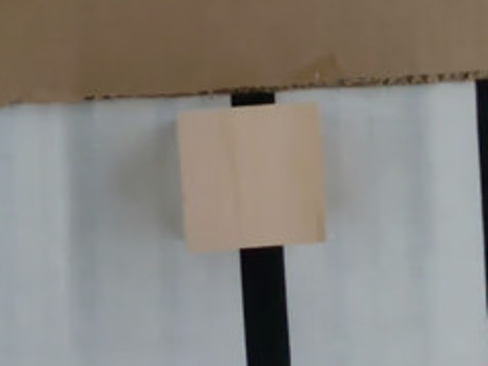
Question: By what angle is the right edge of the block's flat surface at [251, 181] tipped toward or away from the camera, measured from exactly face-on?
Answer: Away from the camera by 6 degrees

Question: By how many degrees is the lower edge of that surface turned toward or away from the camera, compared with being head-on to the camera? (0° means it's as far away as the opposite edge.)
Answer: Away from the camera by 2 degrees

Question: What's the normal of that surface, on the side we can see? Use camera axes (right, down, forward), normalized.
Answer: x=0.10, y=0.04, z=-0.99

